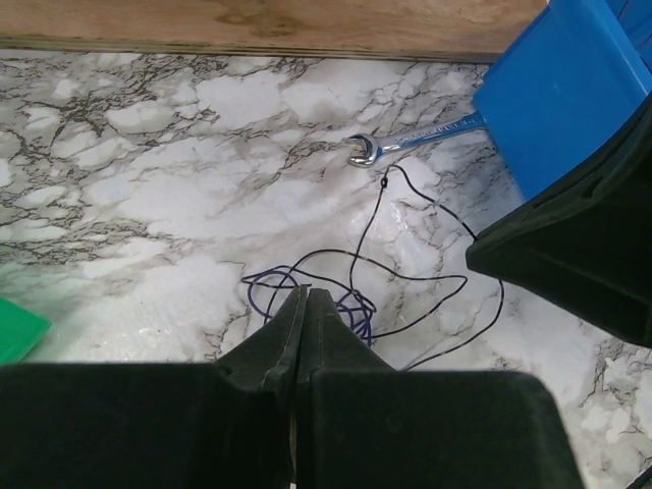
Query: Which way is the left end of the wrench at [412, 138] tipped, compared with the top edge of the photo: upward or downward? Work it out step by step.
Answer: Ends: left [346, 156]; right [484, 119]
Result: Down
